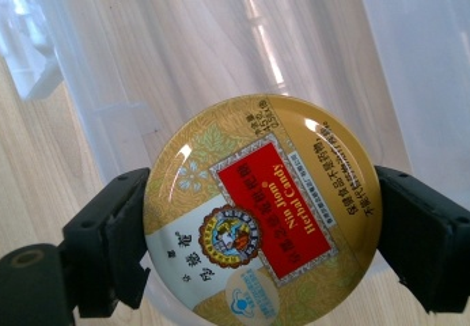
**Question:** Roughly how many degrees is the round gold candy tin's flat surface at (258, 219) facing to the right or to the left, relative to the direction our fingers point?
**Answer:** Right by 1 deg

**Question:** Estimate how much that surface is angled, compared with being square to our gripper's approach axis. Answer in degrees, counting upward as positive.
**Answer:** 15

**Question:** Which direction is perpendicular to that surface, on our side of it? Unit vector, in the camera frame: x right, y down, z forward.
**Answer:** [0.03, 0.05, -1.00]

